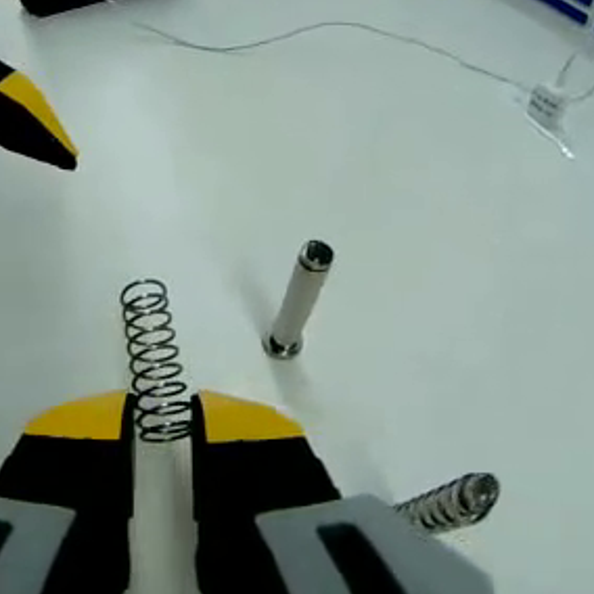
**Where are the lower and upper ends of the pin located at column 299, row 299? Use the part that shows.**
column 277, row 358 and column 320, row 240

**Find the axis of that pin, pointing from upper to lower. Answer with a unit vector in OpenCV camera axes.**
(-0.20, 0.59, 0.78)

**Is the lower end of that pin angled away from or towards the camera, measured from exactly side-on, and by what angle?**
away from the camera by 53°

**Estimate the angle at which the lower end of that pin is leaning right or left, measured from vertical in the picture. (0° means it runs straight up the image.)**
left by 20°

